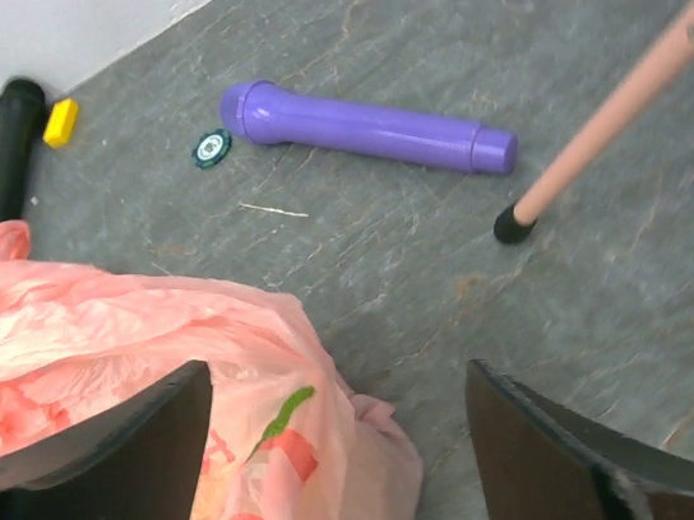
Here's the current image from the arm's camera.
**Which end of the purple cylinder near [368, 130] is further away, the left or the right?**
left

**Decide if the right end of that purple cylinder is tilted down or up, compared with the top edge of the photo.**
down

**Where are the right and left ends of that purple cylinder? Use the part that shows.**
[516, 156] and [220, 105]

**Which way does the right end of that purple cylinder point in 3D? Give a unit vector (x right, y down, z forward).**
[0.84, 0.26, -0.49]

